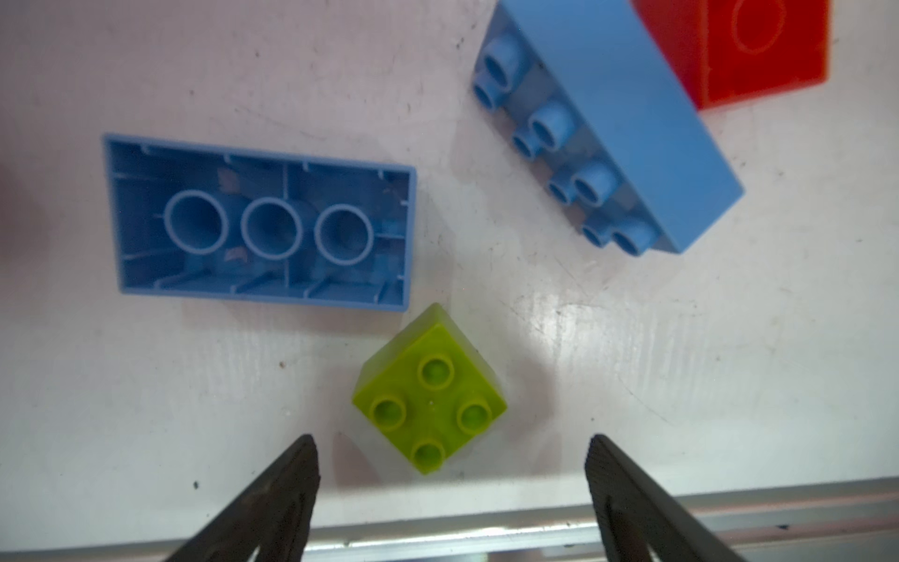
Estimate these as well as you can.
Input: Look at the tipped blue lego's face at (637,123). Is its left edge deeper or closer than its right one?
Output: Closer
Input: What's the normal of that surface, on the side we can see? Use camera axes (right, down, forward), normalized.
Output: [0.09, 0.21, -0.97]
